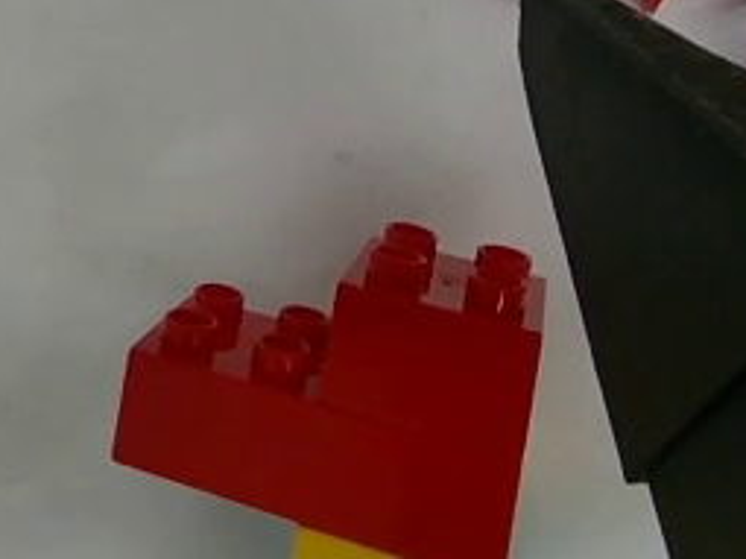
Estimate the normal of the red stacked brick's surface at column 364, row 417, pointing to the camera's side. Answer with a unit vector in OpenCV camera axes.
(-0.17, 0.24, -0.96)

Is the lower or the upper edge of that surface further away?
Lower.

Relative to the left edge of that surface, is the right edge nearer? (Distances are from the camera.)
Yes.

